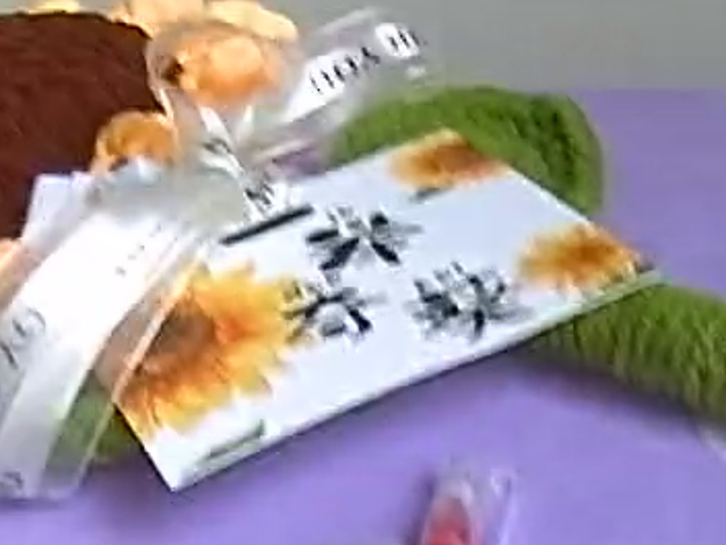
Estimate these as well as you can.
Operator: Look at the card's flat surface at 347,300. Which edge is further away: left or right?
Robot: Left
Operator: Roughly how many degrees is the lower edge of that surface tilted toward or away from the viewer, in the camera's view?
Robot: Toward by 55°
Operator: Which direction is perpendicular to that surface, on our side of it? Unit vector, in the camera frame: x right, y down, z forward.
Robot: [-0.20, -0.81, -0.54]
